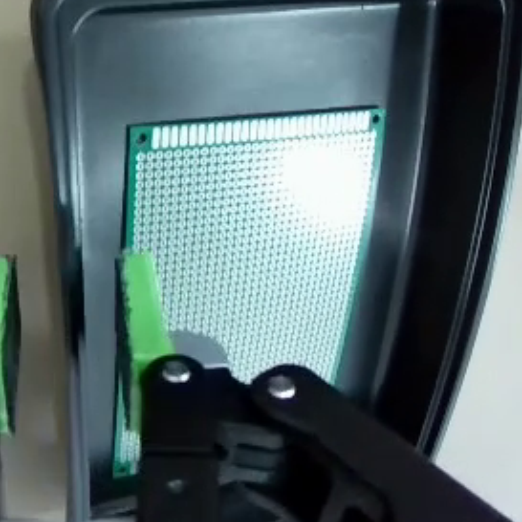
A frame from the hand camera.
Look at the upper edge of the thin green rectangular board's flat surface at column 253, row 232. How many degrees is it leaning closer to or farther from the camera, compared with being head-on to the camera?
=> 28 degrees closer.
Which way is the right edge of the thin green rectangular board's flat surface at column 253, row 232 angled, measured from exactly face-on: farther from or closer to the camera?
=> Farther.
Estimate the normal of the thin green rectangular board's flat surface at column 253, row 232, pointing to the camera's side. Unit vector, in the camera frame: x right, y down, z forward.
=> [0.47, 0.46, -0.76]
